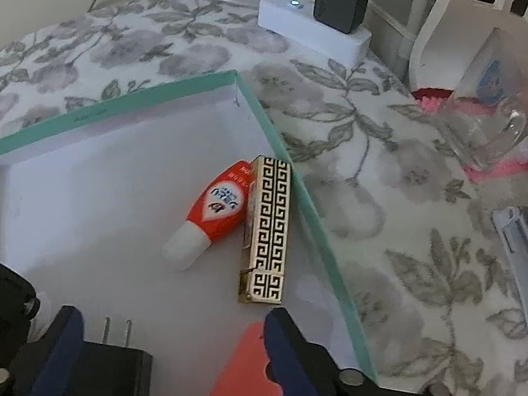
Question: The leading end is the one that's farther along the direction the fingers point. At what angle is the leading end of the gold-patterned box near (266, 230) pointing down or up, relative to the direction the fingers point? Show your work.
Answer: Ends: upper (271, 156); lower (257, 303)
Axis, lower to upper (right, down, forward): x=0.08, y=-0.94, z=0.34
Fingers: x=-0.28, y=-0.18, z=0.94
Result: up by 62 degrees

